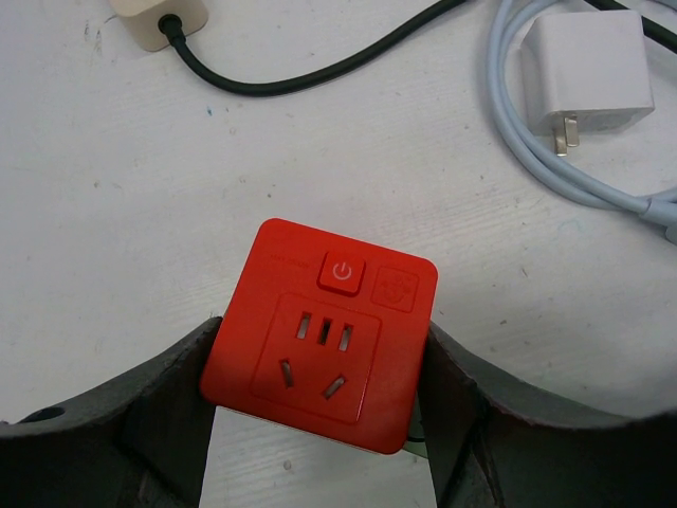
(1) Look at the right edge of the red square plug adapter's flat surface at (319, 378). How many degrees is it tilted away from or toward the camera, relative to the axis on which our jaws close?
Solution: away by 1°
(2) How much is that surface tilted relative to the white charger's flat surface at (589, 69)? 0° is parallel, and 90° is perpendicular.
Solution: 13°
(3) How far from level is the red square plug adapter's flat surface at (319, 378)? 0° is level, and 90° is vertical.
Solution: 11°
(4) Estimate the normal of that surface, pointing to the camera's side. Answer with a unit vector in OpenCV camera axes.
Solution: [0.02, -0.33, -0.94]
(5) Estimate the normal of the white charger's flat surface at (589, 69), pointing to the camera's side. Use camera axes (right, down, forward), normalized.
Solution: [-0.07, -0.14, -0.99]
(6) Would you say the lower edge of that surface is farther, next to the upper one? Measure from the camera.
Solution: no
